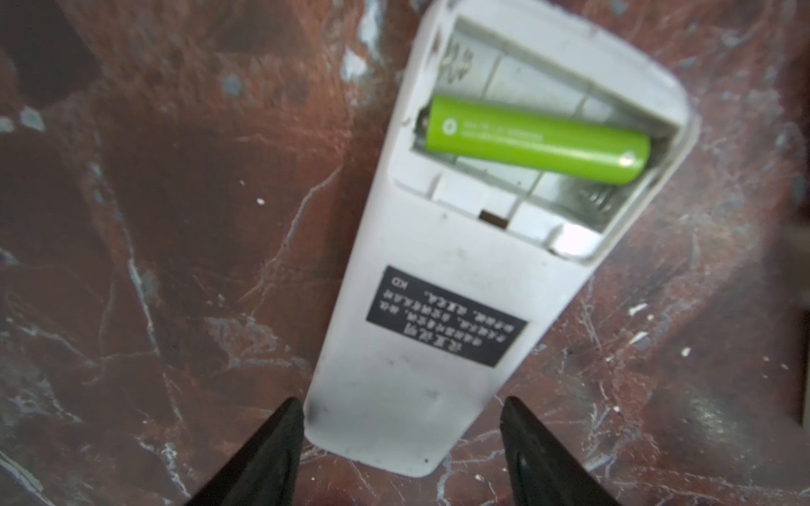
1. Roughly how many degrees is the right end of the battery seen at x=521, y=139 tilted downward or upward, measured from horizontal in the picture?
12° downward
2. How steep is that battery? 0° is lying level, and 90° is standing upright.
0°
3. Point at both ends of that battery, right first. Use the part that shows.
x=645, y=165 and x=420, y=117
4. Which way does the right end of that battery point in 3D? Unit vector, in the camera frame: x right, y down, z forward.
[0.98, 0.19, 0.01]
